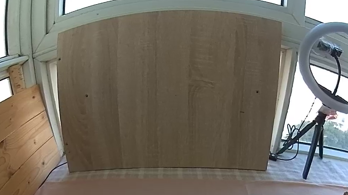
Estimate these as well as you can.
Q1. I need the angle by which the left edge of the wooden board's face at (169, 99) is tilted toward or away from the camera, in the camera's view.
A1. away by 6°

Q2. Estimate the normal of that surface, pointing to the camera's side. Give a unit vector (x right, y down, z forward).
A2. x=-0.08, y=0.03, z=-1.00

